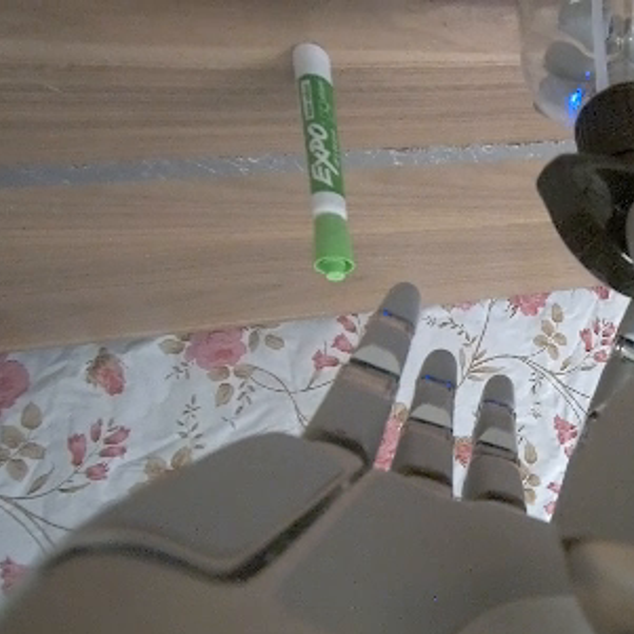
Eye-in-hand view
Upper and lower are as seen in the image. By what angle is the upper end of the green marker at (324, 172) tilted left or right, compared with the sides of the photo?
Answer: 6° left.
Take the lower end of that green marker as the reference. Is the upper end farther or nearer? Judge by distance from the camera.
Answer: Farther.
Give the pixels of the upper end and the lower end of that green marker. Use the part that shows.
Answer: (311, 43) and (336, 281)
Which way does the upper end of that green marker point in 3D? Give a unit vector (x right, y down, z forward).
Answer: x=-0.06, y=-0.92, z=0.38
